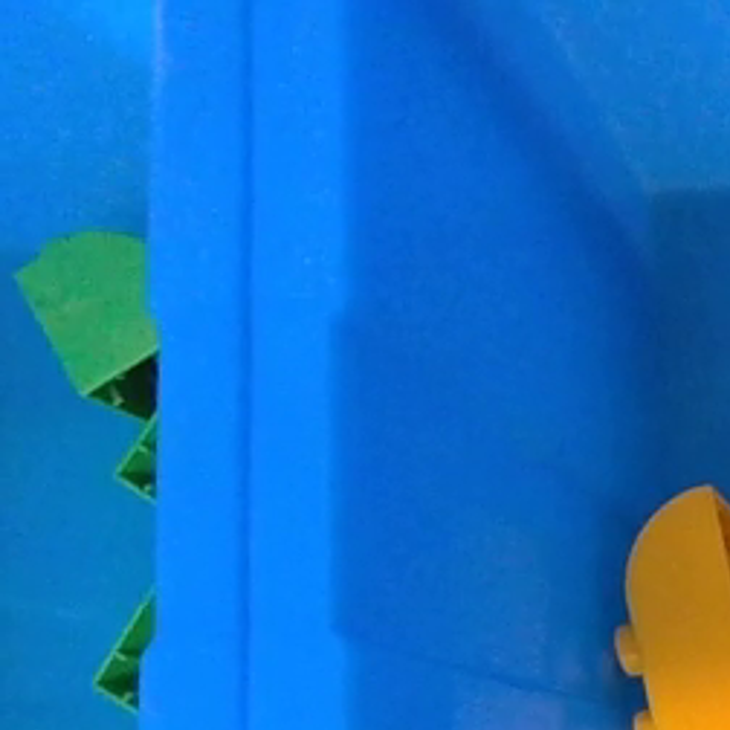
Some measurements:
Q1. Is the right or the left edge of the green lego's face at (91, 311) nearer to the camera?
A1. The right edge.

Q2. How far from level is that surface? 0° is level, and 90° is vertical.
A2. 4 degrees.

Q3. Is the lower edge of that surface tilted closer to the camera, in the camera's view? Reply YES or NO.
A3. YES

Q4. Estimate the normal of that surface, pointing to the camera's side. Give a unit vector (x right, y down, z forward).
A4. [-0.47, -0.40, -0.78]

